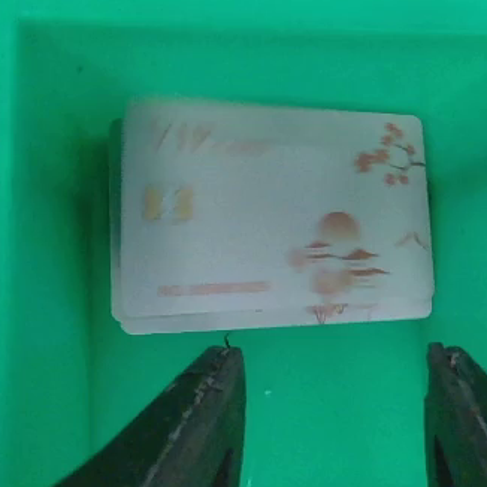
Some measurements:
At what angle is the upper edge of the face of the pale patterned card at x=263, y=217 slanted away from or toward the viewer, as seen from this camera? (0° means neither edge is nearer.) 4° away
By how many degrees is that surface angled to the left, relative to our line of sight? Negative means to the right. -5
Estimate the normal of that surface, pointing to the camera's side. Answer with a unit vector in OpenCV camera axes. x=0.05, y=-0.02, z=-1.00
